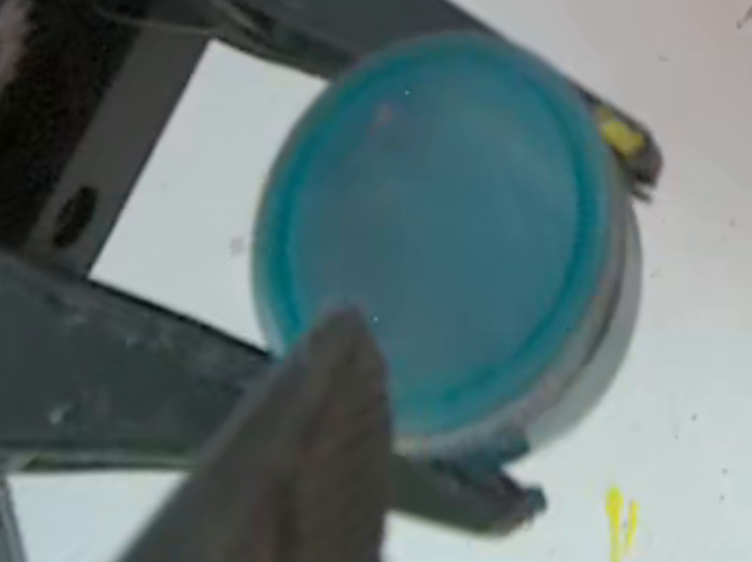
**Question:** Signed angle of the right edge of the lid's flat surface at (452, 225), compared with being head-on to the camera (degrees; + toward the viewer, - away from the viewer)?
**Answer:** 13

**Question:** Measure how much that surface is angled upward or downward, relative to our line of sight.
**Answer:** upward by 12°

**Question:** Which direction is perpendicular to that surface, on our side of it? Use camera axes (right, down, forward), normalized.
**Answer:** x=-0.26, y=-0.17, z=-0.95

